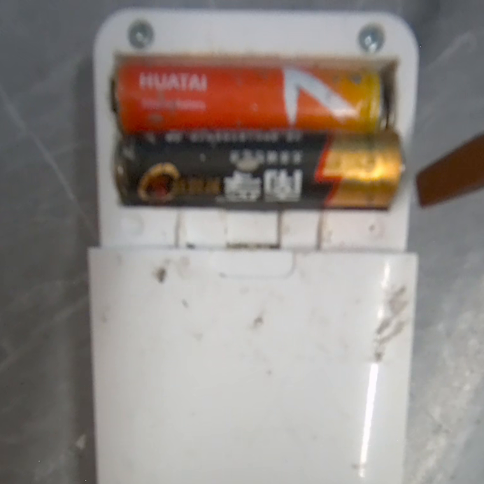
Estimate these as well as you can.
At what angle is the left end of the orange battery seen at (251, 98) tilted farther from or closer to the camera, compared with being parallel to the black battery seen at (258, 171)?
3° closer
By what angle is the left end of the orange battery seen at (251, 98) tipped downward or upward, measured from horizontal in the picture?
0°
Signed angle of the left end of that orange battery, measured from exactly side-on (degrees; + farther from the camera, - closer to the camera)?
-2
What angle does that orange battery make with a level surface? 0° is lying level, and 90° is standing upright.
2°
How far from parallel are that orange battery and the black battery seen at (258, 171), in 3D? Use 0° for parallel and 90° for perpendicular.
3°
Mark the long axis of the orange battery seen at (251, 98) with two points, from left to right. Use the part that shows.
(114, 98) and (389, 99)
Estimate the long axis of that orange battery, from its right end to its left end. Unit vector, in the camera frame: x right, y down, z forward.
(-1.00, 0.01, -0.01)
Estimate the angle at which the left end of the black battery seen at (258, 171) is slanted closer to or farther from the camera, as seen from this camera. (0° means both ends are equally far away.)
1° farther
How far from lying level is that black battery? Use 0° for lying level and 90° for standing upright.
1°
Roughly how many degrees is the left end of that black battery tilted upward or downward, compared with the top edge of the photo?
1° up
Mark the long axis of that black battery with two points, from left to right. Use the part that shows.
(115, 168) and (401, 173)
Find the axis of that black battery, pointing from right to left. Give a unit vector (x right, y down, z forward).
(-1.00, -0.02, 0.04)
